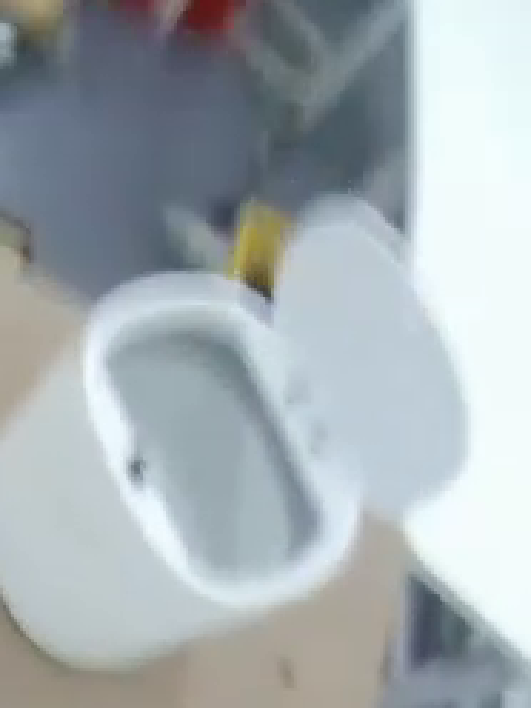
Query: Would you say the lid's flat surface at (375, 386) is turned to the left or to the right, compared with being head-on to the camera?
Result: To the left.
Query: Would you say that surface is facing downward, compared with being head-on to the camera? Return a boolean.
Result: True
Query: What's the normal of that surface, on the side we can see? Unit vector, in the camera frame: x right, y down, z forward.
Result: (-0.68, 0.26, -0.68)
